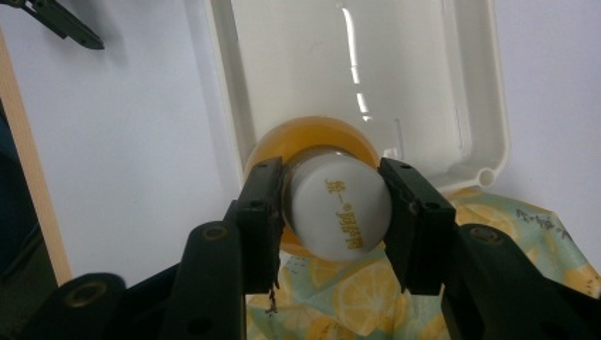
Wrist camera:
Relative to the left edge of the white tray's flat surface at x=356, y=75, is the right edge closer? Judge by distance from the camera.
No.
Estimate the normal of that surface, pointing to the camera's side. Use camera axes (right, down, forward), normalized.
(0.12, 0.08, -0.99)
